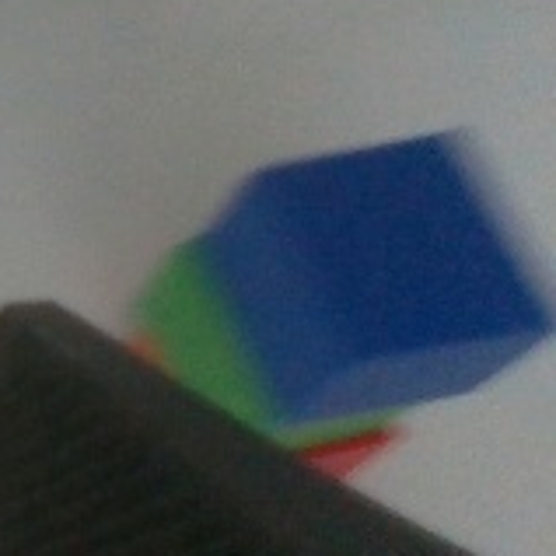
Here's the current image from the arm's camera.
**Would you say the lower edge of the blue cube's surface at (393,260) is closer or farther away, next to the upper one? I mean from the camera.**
closer

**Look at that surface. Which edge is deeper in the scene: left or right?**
right

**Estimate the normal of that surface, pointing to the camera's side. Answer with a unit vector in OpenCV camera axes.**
x=0.26, y=-0.38, z=-0.89

